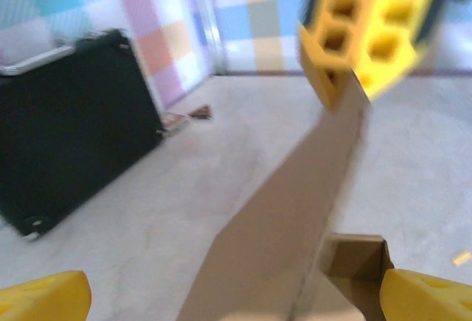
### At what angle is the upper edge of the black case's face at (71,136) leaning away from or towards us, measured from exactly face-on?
9° towards

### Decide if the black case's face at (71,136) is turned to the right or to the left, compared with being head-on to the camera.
right

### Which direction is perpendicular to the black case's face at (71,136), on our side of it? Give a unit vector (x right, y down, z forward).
(0.83, 0.21, -0.52)

